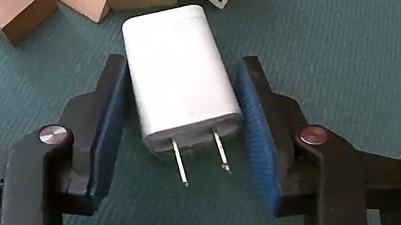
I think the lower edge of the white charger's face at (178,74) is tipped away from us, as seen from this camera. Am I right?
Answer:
no
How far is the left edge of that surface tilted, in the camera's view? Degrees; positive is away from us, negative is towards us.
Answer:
4
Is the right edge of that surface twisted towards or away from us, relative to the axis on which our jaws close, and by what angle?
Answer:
3 degrees towards
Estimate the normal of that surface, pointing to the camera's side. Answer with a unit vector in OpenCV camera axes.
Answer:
(-0.01, -0.39, -0.92)
